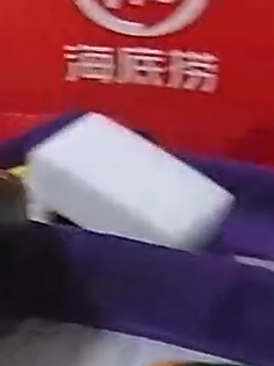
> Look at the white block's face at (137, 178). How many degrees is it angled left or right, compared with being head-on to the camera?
Right by 13 degrees.
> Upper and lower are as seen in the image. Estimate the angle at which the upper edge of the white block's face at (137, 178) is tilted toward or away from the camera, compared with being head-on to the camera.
Away by 41 degrees.
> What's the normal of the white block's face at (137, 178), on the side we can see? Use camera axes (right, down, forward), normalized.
(0.17, -0.64, -0.75)
